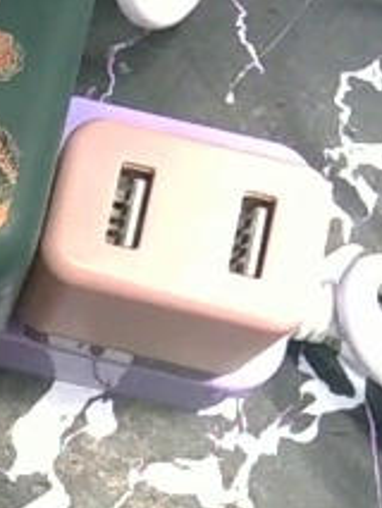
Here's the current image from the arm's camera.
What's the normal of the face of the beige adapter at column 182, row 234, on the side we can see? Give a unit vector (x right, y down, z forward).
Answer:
[0.26, -0.26, -0.93]
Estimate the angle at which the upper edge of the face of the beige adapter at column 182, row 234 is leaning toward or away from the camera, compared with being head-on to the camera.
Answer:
Away from the camera by 16 degrees
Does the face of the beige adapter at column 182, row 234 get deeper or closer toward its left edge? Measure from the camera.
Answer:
Closer
